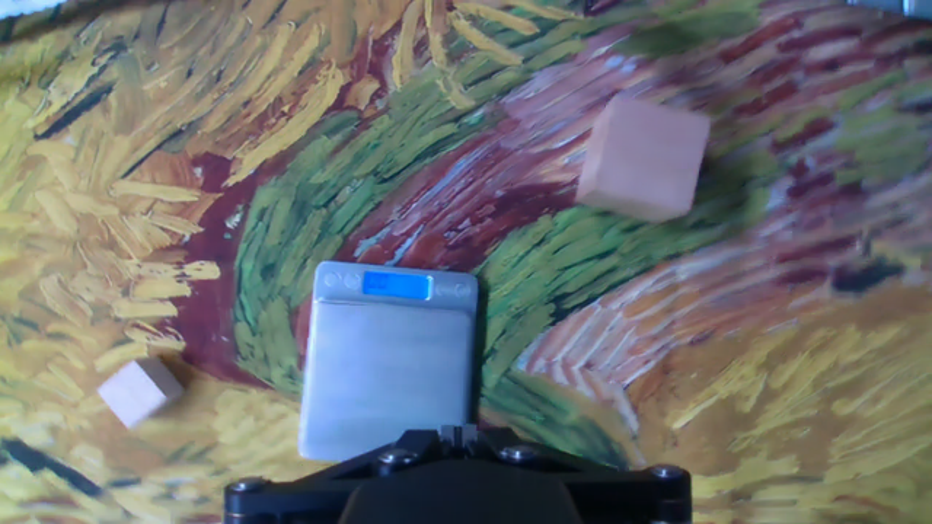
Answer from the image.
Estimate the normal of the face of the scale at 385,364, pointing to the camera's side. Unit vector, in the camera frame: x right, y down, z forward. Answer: (0.00, -0.09, -1.00)
